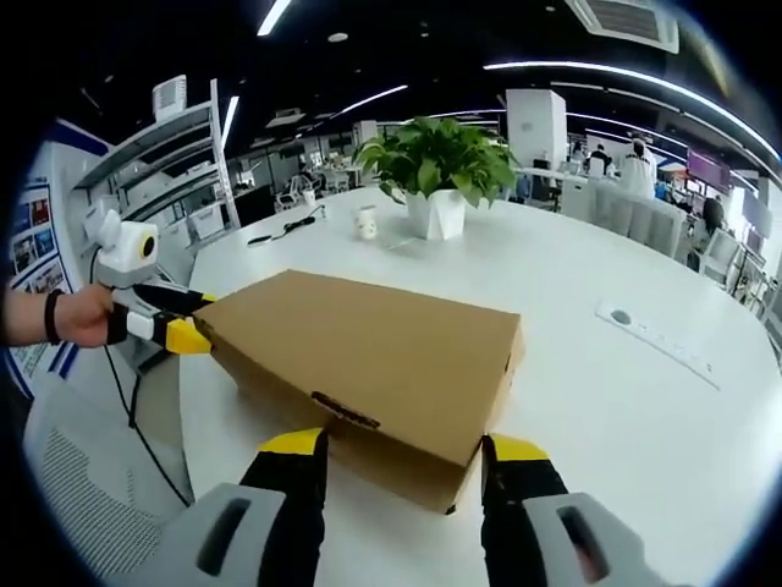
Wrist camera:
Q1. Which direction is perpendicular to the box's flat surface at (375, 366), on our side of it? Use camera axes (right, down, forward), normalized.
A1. x=-0.05, y=-0.92, z=-0.40

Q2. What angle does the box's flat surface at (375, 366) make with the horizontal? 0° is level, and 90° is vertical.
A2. 9°

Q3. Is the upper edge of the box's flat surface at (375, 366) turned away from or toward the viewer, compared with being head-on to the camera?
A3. away

